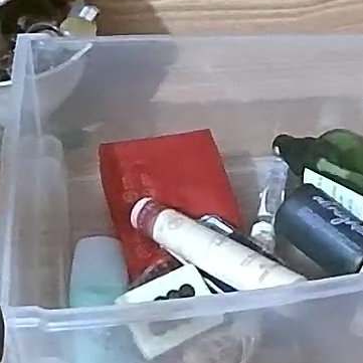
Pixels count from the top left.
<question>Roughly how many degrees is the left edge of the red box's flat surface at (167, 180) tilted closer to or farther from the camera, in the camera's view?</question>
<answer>4° closer to the camera.</answer>
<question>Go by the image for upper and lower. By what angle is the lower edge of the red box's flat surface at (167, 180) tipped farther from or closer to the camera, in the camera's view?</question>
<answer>36° closer to the camera.</answer>
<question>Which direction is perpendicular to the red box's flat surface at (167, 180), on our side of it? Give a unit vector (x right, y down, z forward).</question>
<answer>x=0.08, y=-0.58, z=-0.81</answer>
